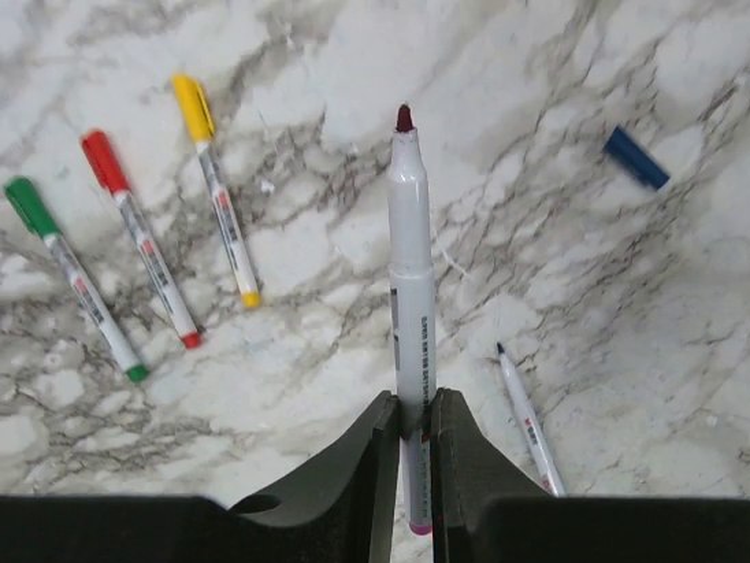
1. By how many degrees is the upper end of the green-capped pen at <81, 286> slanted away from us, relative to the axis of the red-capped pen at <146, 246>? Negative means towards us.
5
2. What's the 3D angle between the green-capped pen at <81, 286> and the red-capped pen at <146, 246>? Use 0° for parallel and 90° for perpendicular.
8°
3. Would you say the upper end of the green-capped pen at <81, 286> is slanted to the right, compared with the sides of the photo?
nope
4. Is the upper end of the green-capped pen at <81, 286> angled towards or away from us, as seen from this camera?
away from us
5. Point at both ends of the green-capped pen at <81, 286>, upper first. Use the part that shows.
<12, 178> and <142, 379>
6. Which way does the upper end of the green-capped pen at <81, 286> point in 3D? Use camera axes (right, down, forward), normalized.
x=-0.55, y=-0.81, z=0.19
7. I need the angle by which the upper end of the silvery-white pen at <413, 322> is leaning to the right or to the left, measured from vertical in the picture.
2° to the left
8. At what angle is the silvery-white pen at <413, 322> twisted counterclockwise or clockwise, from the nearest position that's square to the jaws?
0°
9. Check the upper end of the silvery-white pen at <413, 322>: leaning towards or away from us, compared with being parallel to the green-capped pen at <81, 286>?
towards us
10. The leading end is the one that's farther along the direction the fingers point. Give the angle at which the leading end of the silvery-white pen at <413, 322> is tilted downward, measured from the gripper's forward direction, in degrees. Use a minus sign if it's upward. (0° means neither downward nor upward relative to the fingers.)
-71
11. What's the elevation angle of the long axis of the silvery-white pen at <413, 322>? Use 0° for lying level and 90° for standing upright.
31°
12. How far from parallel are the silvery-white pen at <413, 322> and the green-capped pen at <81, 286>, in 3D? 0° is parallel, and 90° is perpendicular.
47°
